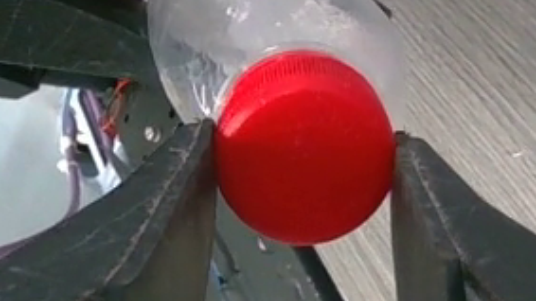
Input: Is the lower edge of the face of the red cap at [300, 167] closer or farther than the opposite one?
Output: Farther.
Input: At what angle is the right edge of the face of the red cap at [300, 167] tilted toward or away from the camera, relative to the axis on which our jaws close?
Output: 2 degrees away.
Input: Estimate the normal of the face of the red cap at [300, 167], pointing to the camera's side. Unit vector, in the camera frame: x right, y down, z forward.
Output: x=-0.02, y=0.36, z=-0.93
